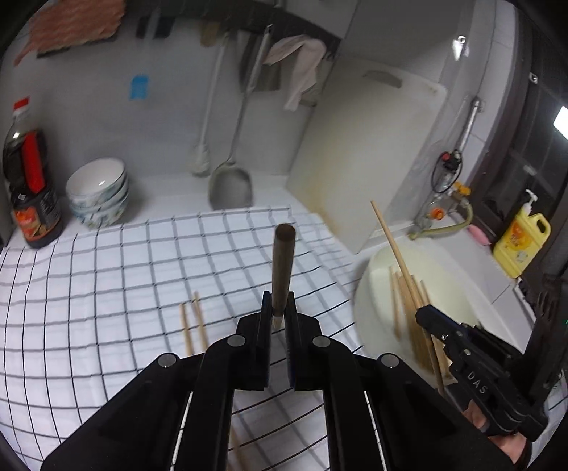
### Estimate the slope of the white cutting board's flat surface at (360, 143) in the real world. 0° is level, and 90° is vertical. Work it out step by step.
Normal (right, down, forward): [-0.76, 0.13, -0.63]
Up: [0.29, -0.75, -0.60]
Result: 87°.

